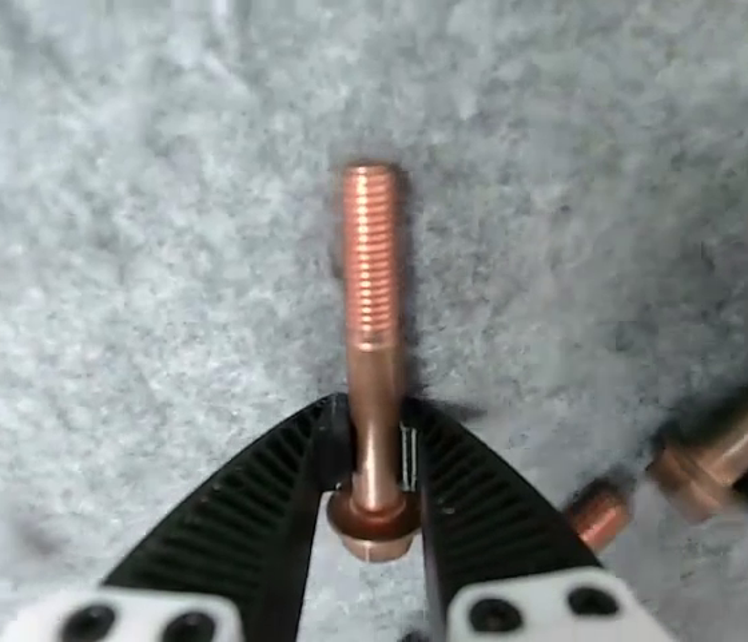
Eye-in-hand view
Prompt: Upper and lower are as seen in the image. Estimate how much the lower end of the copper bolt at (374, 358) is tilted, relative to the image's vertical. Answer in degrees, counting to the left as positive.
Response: -1

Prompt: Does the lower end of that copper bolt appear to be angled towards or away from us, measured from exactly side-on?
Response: away

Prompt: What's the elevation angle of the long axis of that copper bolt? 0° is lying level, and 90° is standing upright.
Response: 10°

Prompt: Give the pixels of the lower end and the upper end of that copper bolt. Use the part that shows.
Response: (379, 561) and (370, 165)

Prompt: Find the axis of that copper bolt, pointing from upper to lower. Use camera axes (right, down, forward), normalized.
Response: (0.02, 0.95, 0.30)

